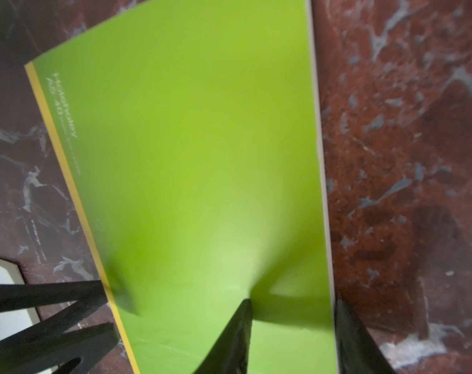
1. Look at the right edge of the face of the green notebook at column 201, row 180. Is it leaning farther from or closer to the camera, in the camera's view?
closer
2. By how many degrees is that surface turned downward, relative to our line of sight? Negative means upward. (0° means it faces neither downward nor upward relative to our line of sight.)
16
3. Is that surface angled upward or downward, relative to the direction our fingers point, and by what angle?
12° up
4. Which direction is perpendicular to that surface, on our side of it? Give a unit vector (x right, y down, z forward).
(-0.51, 0.24, -0.83)
